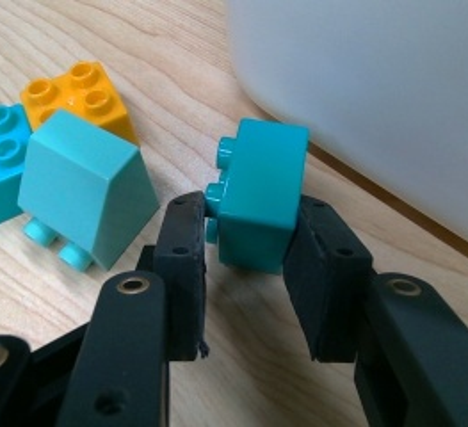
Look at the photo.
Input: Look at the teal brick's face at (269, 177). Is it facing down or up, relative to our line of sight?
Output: up
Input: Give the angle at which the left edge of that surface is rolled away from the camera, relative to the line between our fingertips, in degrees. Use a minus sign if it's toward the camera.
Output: 1
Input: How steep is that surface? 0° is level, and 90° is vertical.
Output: 3°
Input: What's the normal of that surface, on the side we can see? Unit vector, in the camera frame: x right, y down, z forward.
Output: [0.03, -0.48, -0.87]
